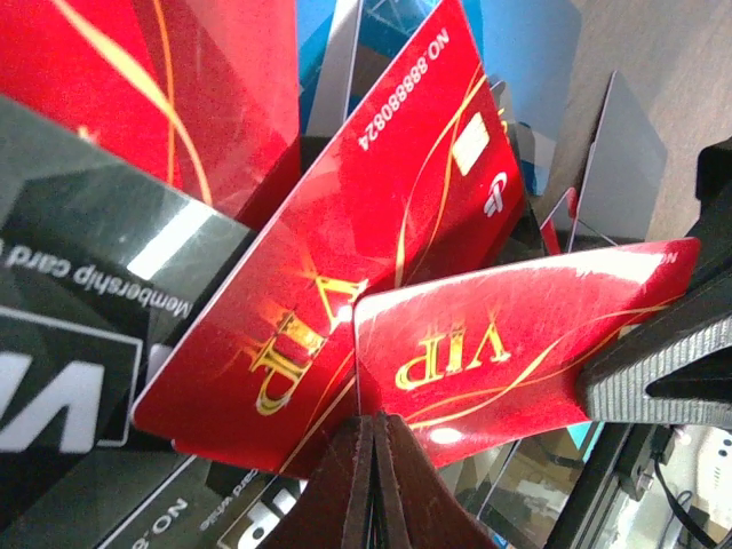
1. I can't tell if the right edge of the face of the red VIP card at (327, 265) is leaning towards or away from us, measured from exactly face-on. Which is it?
Away from us.
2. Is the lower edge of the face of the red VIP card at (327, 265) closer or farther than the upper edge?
Farther.
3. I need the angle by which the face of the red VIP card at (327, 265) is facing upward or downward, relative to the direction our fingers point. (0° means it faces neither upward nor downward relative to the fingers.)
Upward by 3°.
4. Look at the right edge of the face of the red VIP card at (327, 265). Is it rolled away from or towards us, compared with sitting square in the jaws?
Away from us.
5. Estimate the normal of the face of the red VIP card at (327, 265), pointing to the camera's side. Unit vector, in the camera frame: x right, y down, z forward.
[0.67, 0.26, -0.70]
